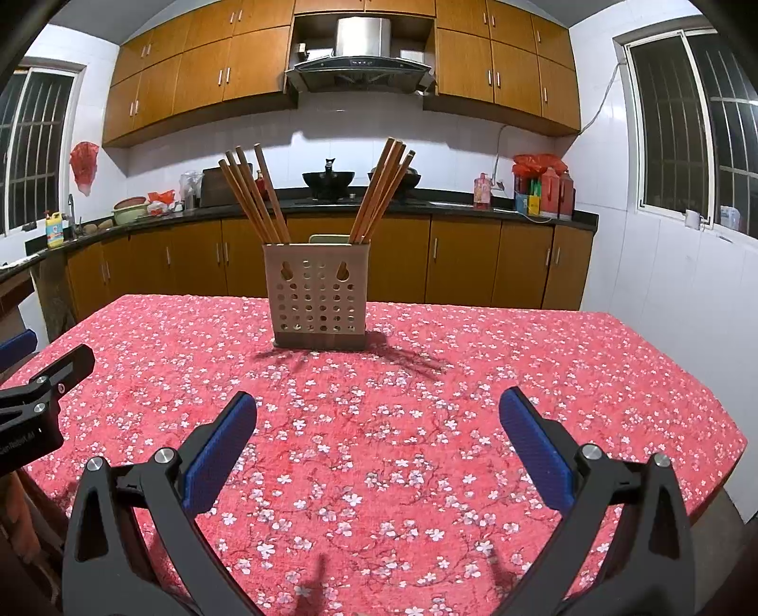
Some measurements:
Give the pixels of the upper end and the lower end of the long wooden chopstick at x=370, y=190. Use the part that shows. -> x=391, y=137 and x=351, y=243
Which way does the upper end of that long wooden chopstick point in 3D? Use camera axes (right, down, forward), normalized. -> [0.34, -0.69, -0.63]
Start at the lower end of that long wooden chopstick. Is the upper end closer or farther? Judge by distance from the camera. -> closer
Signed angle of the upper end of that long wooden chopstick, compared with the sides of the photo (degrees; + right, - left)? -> 21
